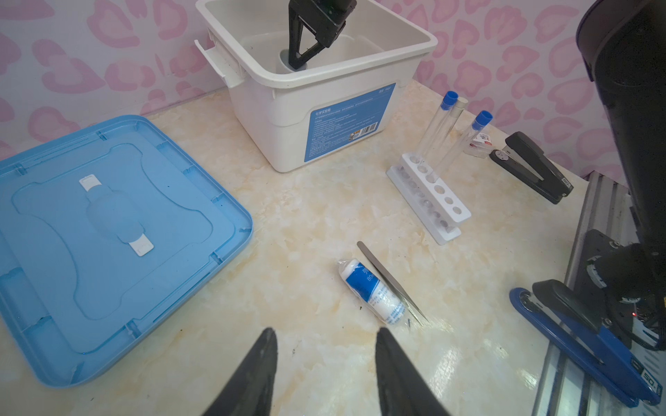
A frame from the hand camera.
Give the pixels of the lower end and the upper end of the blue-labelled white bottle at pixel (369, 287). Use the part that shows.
(400, 320) and (340, 259)

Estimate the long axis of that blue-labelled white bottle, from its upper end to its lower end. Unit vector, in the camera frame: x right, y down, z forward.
[0.71, 0.62, -0.33]

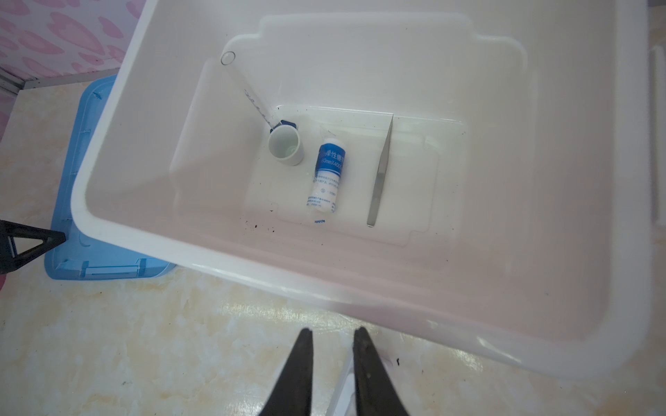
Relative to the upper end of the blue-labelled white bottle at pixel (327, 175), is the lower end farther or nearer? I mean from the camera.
nearer

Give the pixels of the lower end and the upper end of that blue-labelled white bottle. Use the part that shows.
(319, 211) and (335, 138)

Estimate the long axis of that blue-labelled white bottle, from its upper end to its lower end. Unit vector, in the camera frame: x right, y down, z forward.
[-0.22, 0.96, -0.18]

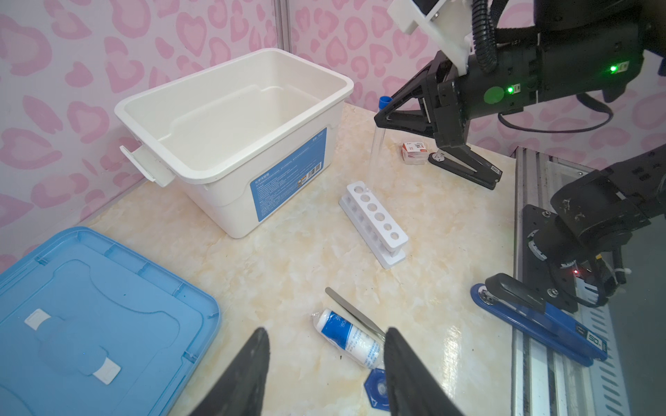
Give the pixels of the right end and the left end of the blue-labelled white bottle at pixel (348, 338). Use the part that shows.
(384, 365) and (316, 313)

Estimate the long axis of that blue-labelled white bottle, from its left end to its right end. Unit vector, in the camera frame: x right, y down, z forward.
[0.85, 0.44, -0.29]

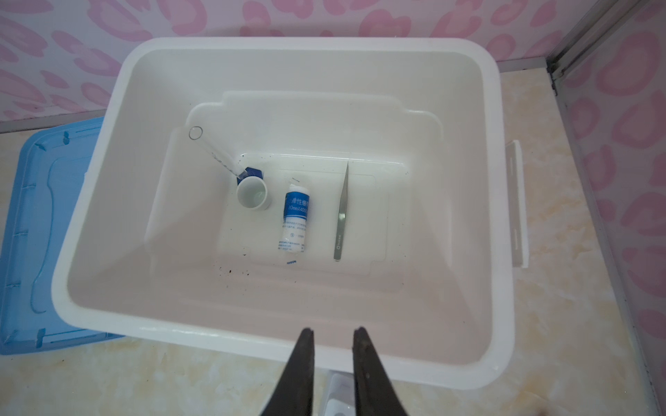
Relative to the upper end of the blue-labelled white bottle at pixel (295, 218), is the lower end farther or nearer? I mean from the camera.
nearer

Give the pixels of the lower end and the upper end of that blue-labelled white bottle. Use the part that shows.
(290, 252) and (299, 185)

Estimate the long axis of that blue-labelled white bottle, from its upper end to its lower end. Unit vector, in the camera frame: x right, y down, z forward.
[-0.11, 0.97, -0.23]

